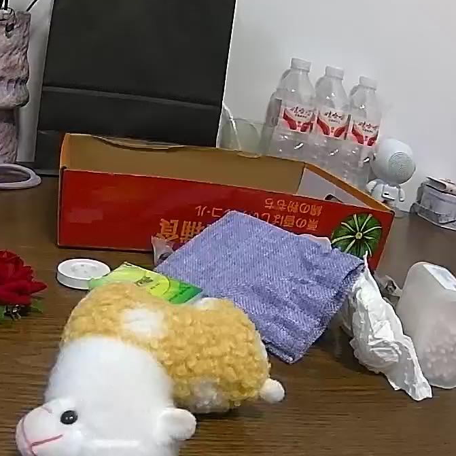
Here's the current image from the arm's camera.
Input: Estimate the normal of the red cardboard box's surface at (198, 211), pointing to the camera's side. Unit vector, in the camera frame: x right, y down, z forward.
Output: [0.24, 0.37, -0.90]
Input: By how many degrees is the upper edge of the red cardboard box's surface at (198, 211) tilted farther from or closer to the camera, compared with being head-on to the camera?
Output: Closer to the camera by 20 deg
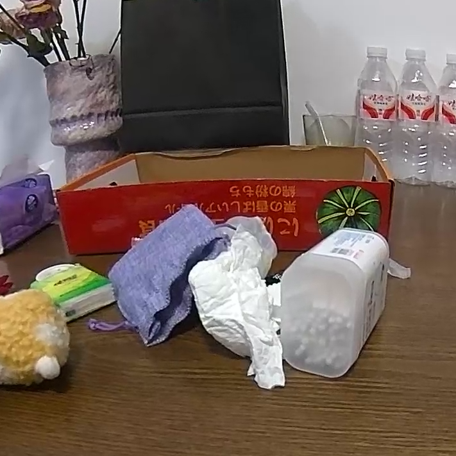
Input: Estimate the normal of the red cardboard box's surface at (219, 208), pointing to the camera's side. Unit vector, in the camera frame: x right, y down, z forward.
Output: [-0.18, 0.35, -0.92]
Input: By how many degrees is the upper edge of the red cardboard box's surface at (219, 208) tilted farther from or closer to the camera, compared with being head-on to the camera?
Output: Closer to the camera by 19 deg
